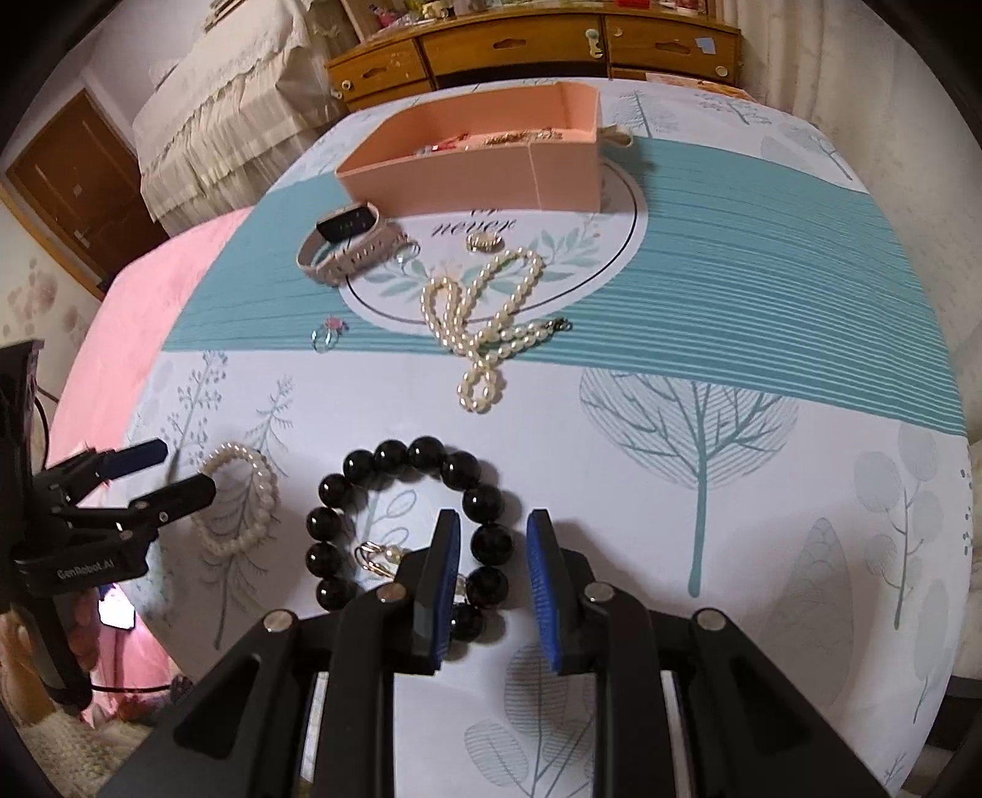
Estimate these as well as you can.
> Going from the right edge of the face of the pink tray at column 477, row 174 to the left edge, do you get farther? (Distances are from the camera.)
yes
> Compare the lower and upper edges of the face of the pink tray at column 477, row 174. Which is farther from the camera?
lower
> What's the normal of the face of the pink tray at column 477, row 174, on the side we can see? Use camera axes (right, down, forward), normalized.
x=-0.25, y=0.89, z=-0.38
